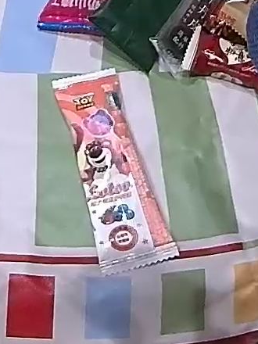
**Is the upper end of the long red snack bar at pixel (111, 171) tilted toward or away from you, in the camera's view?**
Away

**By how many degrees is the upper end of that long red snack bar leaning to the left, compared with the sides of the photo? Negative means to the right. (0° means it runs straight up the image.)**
18

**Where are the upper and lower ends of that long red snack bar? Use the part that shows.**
(80, 73) and (142, 267)

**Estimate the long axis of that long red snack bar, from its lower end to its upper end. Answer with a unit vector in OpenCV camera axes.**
x=-0.30, y=-0.90, z=0.33

